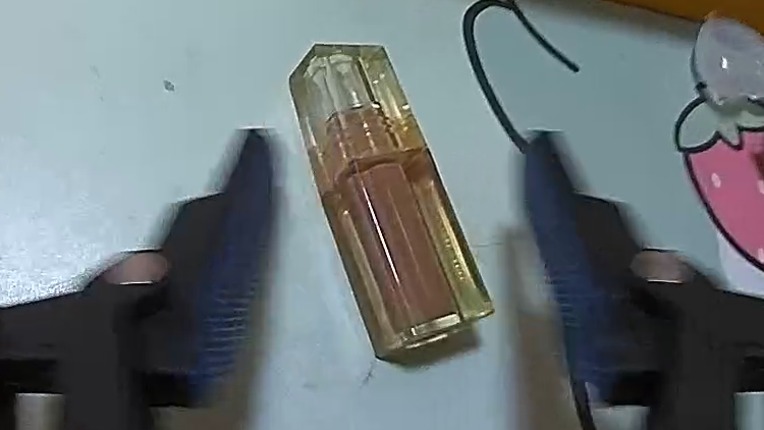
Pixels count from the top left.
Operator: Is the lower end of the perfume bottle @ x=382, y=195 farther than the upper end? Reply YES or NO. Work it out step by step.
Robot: Ends: lower x=443, y=346; upper x=325, y=41
Axis, upper to lower (right, down, forward): (0.34, 0.90, -0.26)
Result: NO
